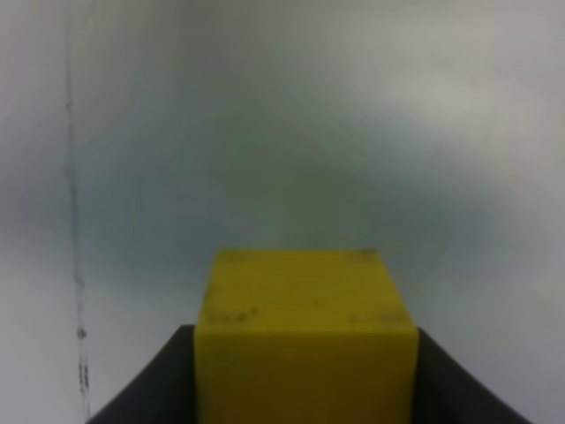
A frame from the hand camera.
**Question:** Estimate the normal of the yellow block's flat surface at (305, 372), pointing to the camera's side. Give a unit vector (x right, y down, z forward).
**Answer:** x=0.06, y=0.27, z=-0.96

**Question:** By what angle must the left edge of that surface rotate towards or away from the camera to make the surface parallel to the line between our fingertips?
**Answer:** turn it away from the camera by 4 degrees

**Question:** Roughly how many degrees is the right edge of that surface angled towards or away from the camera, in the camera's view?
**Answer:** away from the camera by 7 degrees

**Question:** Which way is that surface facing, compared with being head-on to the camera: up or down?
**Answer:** down

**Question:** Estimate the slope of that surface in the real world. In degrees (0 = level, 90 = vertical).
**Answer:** 9 degrees

